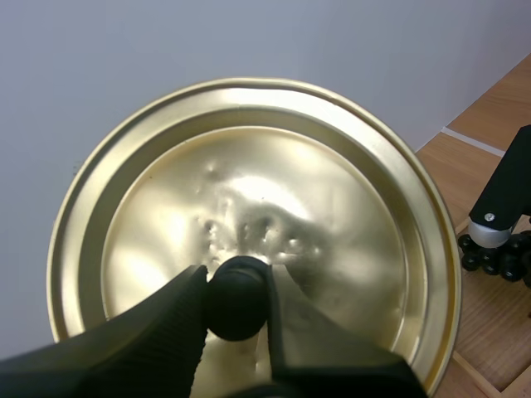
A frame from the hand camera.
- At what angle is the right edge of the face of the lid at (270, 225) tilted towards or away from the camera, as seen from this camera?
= 6° towards the camera.
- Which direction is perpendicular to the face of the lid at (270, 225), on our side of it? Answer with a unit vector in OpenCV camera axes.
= (-0.12, -0.01, -0.99)
